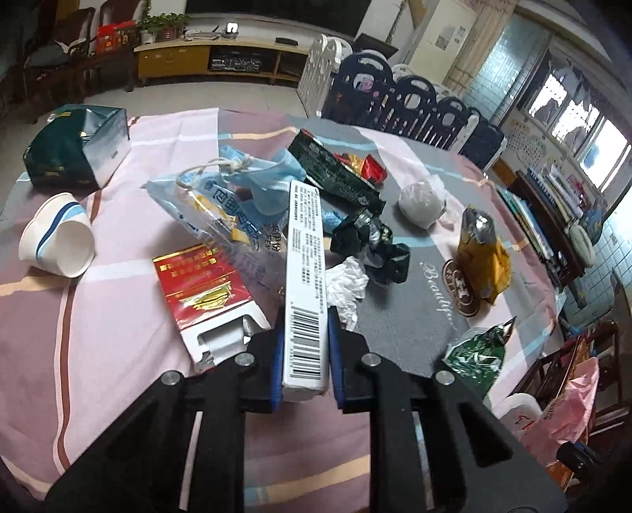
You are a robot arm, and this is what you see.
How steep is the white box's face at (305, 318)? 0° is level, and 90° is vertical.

10°

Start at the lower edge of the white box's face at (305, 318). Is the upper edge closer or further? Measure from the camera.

Further

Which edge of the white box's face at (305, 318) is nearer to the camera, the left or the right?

The left edge

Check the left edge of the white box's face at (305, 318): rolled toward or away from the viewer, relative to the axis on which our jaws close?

Toward the viewer

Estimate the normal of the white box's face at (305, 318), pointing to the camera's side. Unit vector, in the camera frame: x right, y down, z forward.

(0.44, -0.57, -0.69)

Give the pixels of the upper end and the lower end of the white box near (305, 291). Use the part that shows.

(306, 181) and (304, 401)

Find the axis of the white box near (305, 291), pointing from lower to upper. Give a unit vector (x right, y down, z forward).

(-0.02, -0.78, 0.63)

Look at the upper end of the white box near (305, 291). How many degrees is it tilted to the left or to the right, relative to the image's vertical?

1° to the right

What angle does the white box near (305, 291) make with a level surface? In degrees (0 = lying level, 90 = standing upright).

4°

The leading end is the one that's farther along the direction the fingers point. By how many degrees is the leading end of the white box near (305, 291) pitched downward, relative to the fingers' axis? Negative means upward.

-35

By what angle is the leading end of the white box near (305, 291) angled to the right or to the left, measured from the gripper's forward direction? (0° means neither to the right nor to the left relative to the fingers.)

1° to the right

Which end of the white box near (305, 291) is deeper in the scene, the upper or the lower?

The upper end

